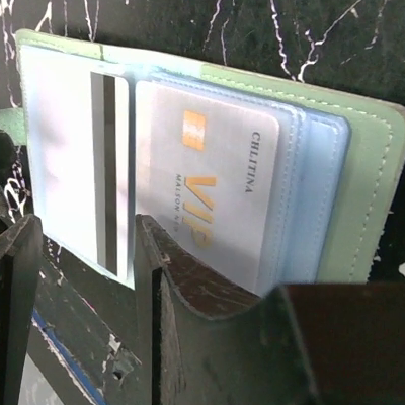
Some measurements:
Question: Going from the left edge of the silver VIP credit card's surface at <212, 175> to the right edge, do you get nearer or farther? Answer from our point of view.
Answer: nearer

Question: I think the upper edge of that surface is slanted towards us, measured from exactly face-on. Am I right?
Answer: yes

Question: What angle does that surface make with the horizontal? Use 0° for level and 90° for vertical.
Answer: 1 degree

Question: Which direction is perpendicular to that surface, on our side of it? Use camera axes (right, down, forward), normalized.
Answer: [-0.65, 0.33, -0.68]

